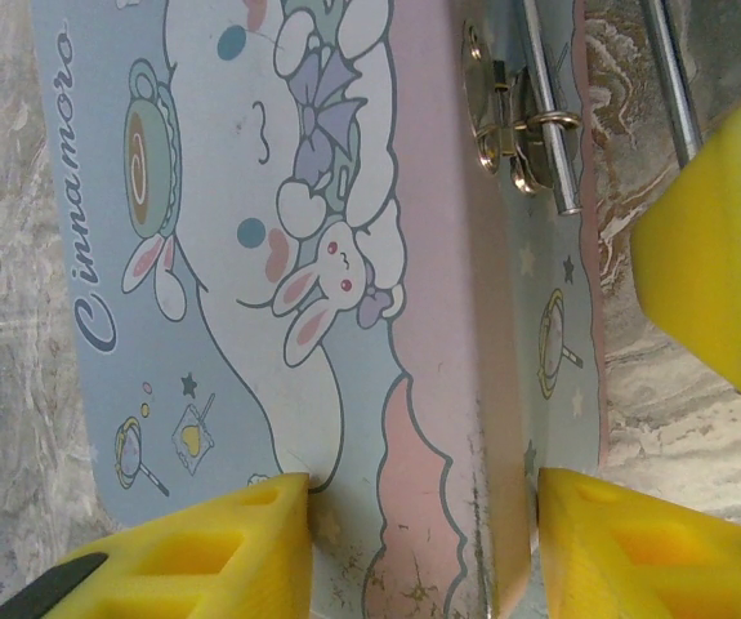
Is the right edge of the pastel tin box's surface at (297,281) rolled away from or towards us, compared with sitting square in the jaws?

Towards

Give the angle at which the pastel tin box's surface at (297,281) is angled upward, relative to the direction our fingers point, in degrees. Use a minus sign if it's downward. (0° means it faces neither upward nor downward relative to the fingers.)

19

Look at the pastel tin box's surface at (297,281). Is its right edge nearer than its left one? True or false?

True

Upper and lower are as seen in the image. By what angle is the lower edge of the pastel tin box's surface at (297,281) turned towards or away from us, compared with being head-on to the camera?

Away by 5 degrees

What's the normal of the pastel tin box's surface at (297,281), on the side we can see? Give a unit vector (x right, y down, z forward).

(-0.62, 0.10, -0.78)

